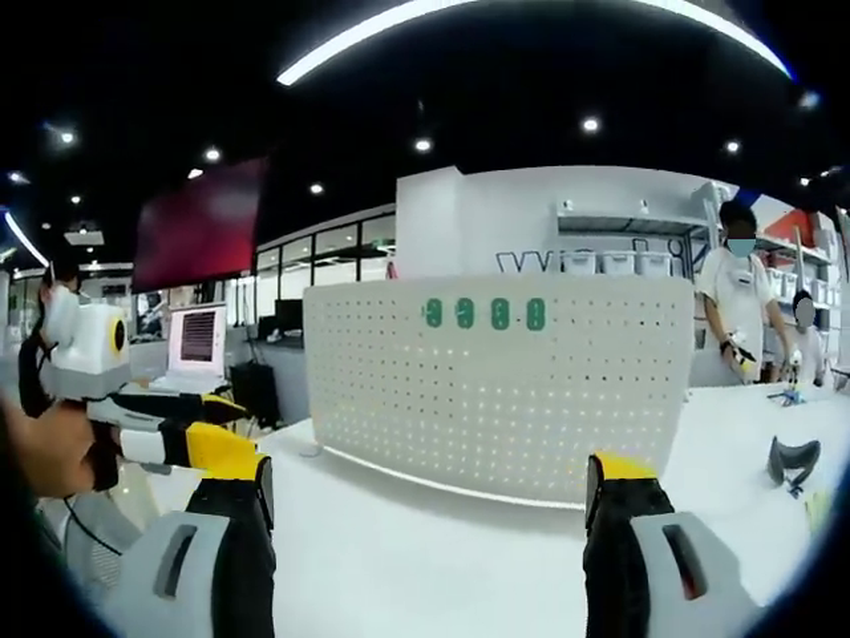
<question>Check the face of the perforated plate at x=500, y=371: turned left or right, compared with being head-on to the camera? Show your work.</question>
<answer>Normal (right, down, forward): x=-0.45, y=0.05, z=-0.89
Result: Left.</answer>
